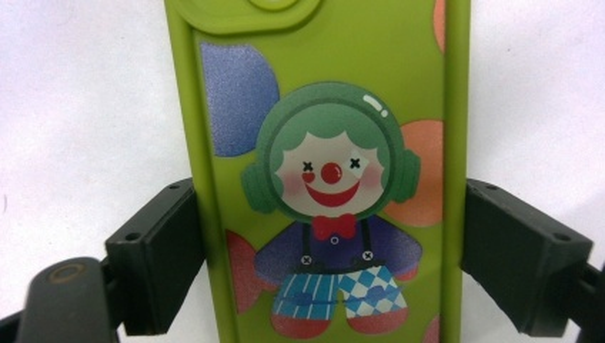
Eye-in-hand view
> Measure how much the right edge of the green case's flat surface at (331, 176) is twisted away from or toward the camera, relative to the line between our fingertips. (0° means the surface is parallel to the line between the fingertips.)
0°
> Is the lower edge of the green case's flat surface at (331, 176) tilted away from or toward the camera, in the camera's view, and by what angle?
Away by 12°
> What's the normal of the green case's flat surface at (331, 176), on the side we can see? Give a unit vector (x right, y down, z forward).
x=0.01, y=0.20, z=-0.98
